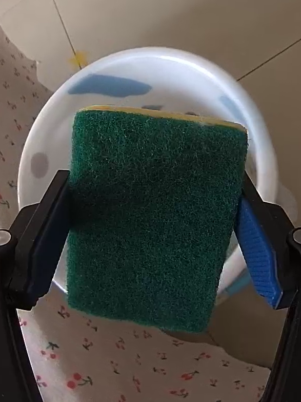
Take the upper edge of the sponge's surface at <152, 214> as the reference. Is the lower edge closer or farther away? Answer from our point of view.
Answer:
farther away
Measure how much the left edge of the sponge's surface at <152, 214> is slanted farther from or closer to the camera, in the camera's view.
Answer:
farther by 9 degrees
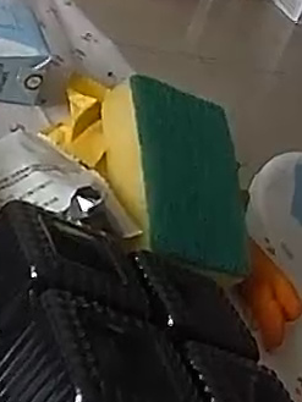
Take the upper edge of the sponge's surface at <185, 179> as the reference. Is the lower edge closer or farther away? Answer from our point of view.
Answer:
closer
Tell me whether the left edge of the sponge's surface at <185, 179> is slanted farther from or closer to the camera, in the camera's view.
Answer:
closer
